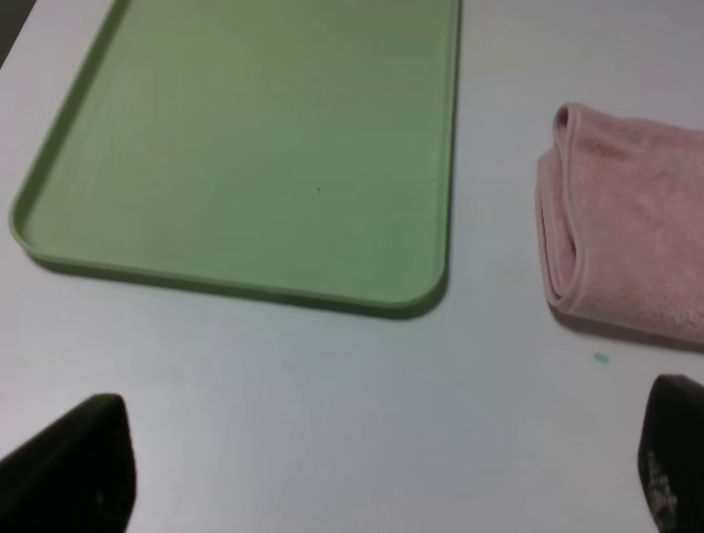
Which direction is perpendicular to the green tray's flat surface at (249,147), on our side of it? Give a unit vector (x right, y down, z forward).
[0.06, -0.54, -0.84]
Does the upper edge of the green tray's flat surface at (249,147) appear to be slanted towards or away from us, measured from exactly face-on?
Away from us.
